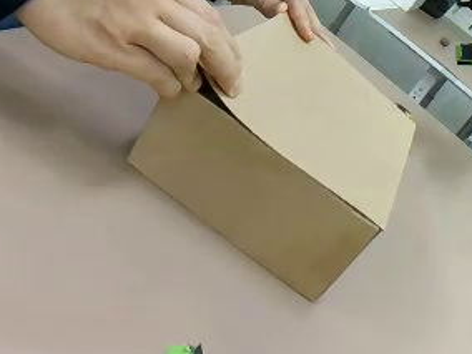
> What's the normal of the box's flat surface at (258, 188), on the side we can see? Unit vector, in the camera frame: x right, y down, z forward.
x=-0.37, y=0.40, z=-0.84
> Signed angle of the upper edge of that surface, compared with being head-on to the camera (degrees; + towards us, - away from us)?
27
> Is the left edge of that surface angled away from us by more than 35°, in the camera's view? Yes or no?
No
